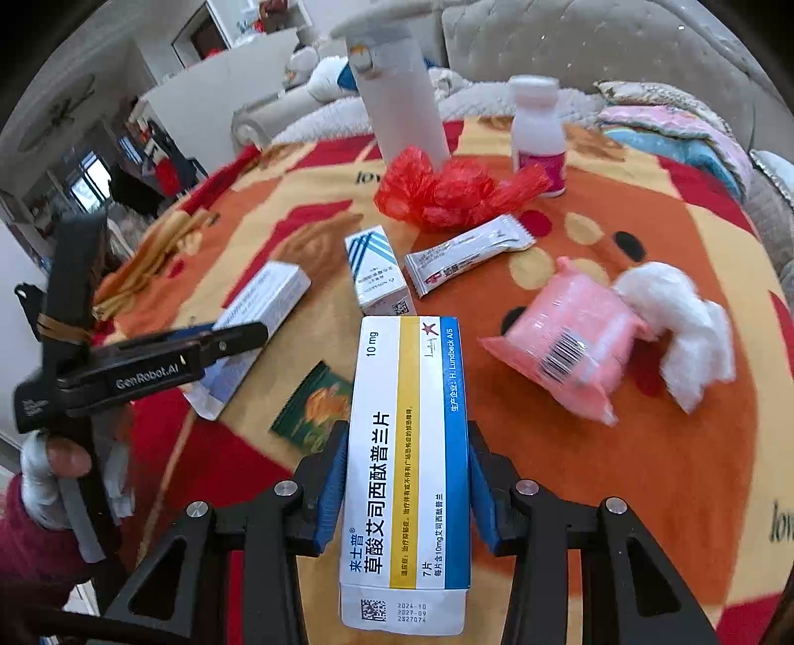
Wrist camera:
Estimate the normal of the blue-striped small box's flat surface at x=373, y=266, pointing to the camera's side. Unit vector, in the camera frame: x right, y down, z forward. x=-0.28, y=-0.58, z=-0.76
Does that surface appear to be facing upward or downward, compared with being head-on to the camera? Upward
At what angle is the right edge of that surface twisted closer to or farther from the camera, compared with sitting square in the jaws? 16° closer to the camera
